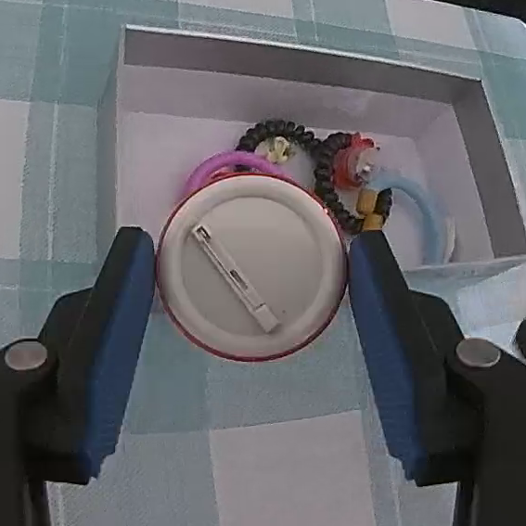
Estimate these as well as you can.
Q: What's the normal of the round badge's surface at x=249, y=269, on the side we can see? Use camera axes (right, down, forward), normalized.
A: [0.05, -0.03, -1.00]
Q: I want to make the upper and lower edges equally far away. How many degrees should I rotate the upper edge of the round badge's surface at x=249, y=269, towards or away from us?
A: turn it towards us by 1°
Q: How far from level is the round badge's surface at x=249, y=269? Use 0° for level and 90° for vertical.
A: 24°
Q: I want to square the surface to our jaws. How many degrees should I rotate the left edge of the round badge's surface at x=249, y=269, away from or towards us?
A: 0°
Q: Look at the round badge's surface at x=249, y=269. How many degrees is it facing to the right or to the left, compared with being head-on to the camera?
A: right by 1°
